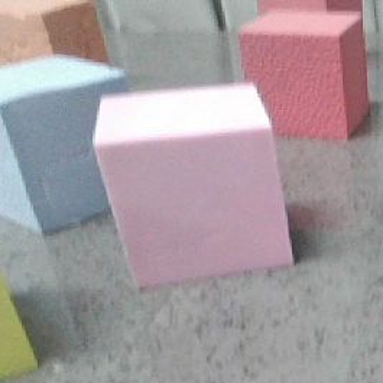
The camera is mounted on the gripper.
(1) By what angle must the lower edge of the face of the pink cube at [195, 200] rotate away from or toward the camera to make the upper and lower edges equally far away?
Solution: turn it toward the camera by 22°
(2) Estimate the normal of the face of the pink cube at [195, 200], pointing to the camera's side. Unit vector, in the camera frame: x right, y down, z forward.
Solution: (0.02, 0.37, -0.93)
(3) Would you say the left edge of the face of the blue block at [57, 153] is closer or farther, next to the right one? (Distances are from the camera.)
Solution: closer
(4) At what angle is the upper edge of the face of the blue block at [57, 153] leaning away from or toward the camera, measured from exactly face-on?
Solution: toward the camera by 11°
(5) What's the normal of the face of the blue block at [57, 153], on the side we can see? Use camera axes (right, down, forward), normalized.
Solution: (0.56, 0.21, -0.80)
